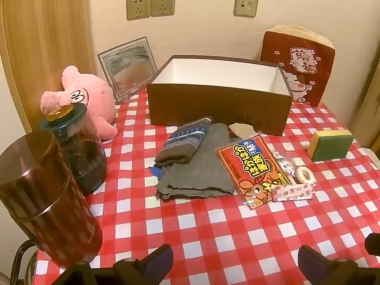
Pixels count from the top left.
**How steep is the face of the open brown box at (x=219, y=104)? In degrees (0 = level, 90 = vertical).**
89°

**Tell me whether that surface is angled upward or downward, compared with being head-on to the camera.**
Downward

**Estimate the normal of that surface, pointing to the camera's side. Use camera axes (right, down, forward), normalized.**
[-0.17, 0.61, -0.77]

